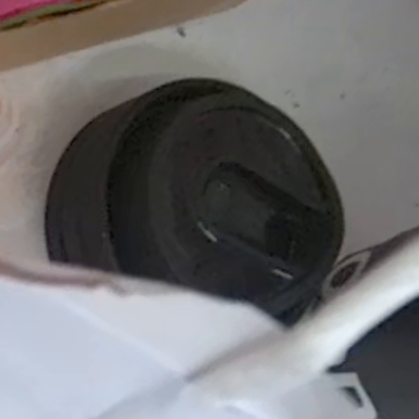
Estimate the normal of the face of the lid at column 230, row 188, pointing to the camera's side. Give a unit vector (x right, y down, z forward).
(0.58, -0.25, -0.77)
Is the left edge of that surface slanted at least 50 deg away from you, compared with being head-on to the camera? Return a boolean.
False
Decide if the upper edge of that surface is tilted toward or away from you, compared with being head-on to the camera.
Away from me.
